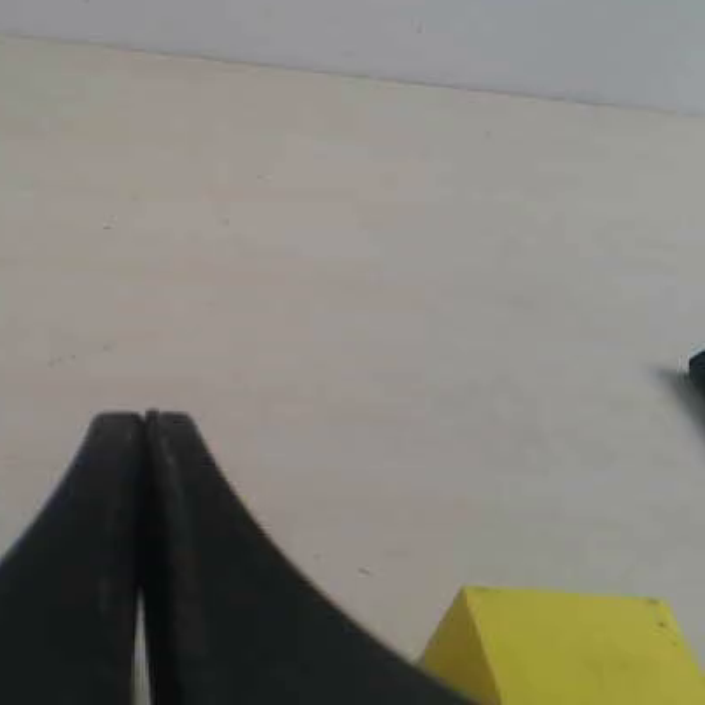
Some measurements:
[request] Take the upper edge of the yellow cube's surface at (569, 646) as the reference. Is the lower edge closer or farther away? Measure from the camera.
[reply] closer
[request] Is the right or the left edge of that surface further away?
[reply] right
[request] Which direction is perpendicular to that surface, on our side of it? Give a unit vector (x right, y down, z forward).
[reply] (0.23, -0.75, -0.62)
